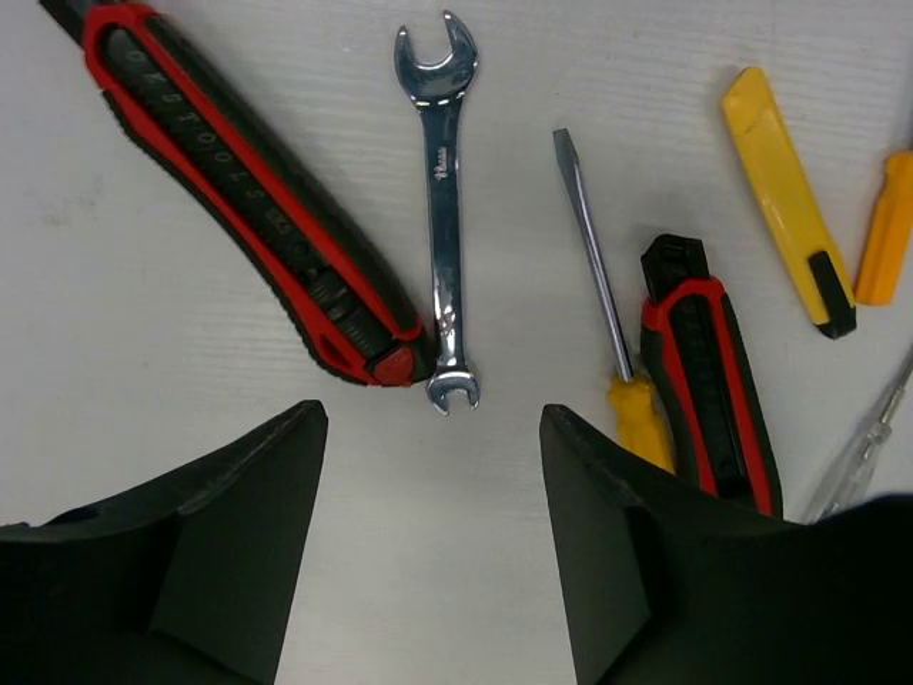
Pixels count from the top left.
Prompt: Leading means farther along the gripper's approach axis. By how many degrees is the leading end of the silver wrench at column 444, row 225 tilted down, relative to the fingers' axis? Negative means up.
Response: -66

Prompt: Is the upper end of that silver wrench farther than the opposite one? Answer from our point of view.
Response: No.

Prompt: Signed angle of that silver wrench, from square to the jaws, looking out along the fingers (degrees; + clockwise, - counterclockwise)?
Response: -3

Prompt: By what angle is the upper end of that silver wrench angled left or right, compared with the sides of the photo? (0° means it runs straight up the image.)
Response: Left by 3°.

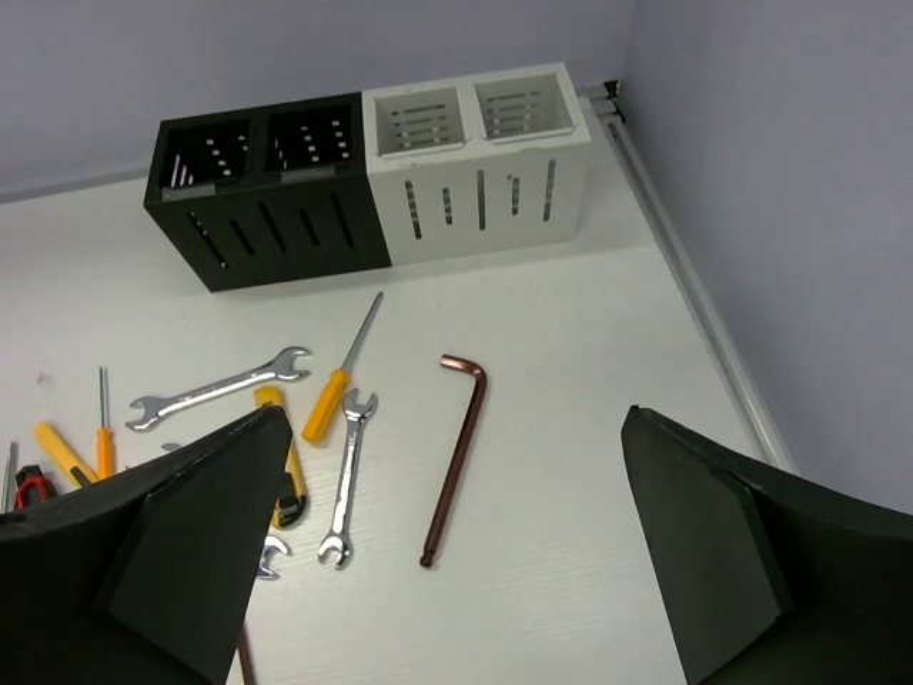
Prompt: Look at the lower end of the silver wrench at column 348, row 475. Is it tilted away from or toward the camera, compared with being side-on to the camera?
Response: Toward the camera.

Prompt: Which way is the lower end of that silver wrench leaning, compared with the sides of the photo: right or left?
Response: Left.

